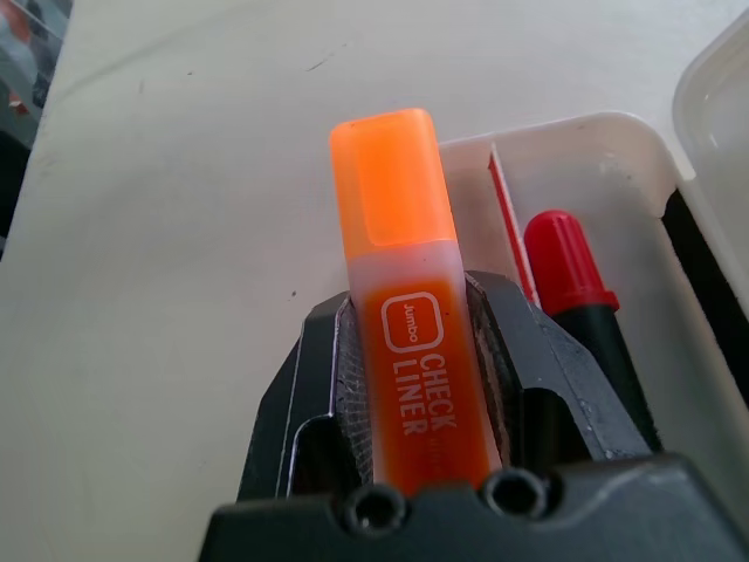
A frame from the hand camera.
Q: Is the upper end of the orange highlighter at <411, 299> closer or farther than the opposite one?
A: Farther
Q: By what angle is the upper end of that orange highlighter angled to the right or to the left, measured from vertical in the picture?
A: 7° left
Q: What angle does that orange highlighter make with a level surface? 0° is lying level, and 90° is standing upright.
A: 13°
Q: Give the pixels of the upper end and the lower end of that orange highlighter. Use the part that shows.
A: <387, 113> and <437, 491>
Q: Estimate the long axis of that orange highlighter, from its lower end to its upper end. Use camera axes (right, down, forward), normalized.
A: [-0.11, -0.97, 0.23]
